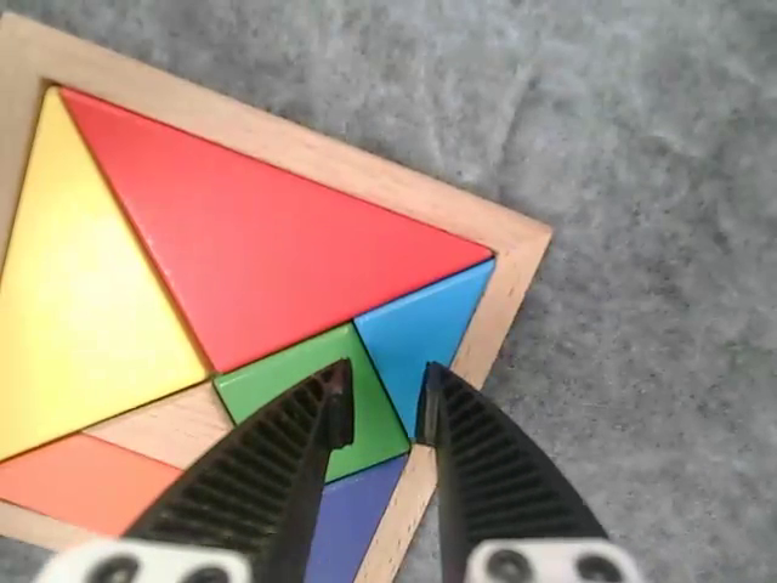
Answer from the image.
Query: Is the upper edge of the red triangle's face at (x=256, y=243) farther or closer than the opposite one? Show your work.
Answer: Normal (right, down, forward): x=0.00, y=0.23, z=-0.97
Result: Closer.
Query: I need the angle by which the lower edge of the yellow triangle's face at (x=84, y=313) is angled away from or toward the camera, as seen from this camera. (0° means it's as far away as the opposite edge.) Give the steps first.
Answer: Normal (right, down, forward): x=0.02, y=0.23, z=-0.97
Result: Away from the camera by 17 deg.
